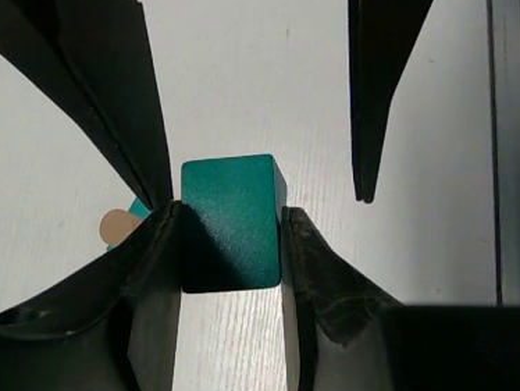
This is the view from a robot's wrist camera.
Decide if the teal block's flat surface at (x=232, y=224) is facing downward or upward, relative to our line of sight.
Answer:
Upward.
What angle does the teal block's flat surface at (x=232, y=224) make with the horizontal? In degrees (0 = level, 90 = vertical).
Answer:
8°.
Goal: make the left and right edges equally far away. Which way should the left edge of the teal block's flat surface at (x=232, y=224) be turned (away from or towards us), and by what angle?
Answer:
Turn it towards us by 10°.
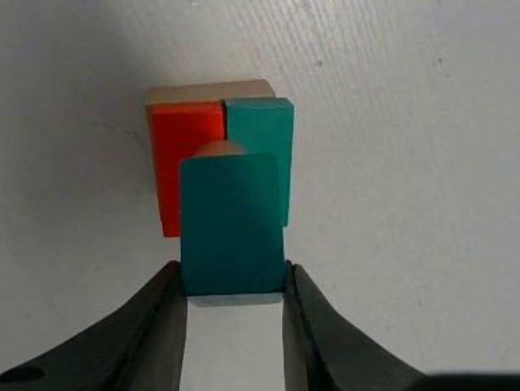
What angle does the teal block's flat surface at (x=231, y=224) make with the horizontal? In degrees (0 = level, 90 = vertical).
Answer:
35°.
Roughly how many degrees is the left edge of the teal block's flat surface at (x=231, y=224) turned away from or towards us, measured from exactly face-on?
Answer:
Away from us by 3°.
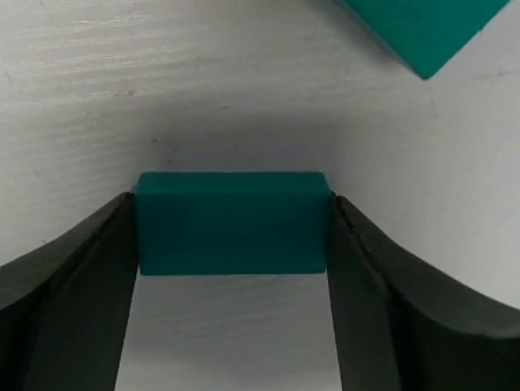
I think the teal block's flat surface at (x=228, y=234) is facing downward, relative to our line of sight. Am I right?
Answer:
Yes.
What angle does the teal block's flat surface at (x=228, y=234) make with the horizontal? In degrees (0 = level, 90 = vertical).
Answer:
1°.
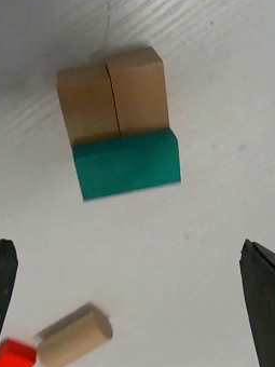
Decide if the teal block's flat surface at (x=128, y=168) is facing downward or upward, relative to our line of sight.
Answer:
Downward.
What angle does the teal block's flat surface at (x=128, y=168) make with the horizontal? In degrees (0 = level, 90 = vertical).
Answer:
2°.
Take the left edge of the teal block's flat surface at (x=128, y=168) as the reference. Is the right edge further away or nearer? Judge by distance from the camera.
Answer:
Further away.
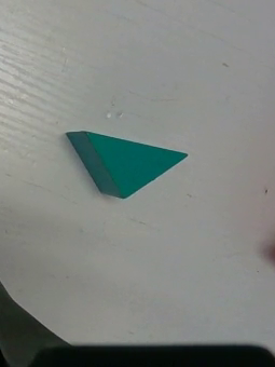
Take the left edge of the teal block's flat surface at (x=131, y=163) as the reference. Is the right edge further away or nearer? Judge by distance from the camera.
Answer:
Further away.
